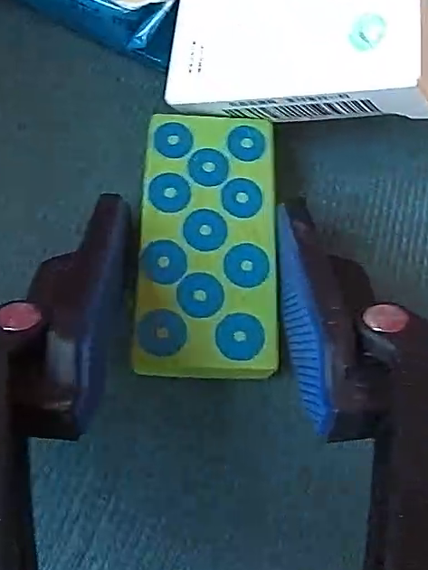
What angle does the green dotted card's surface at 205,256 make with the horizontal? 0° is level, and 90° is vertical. 5 degrees
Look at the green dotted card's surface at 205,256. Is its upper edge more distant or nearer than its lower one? More distant
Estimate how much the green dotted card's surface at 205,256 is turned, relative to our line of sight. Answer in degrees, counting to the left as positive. -1
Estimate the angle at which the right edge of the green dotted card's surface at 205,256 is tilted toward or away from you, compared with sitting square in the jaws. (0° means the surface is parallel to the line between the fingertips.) 0 degrees
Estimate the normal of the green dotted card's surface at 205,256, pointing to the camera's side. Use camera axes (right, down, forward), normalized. [0.03, -0.24, -0.97]
